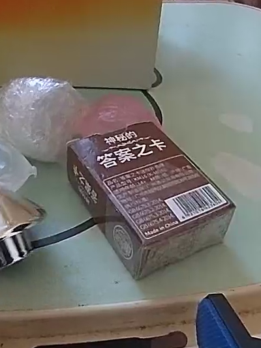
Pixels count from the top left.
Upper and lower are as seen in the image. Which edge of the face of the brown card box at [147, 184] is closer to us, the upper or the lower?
Lower.

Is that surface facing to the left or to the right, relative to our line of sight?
Right.

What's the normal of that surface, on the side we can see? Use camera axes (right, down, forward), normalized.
x=0.09, y=-0.72, z=-0.69

